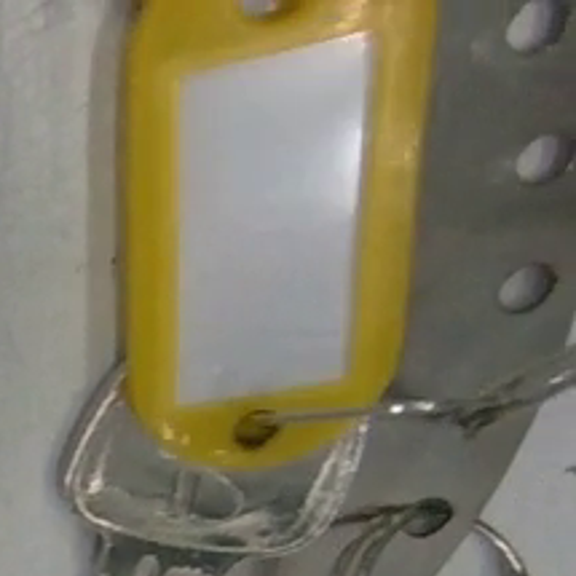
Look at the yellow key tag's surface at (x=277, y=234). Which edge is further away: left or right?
right
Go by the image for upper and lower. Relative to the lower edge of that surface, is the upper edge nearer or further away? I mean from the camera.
nearer
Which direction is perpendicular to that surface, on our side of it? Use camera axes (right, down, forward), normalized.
x=0.38, y=0.22, z=-0.90
